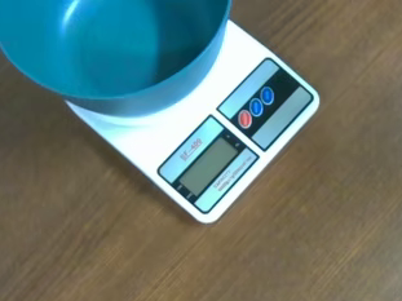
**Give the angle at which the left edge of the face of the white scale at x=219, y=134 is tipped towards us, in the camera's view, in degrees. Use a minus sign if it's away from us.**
-2

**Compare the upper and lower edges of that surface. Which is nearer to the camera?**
lower

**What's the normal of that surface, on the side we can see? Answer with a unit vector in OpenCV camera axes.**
[-0.07, -0.33, -0.94]

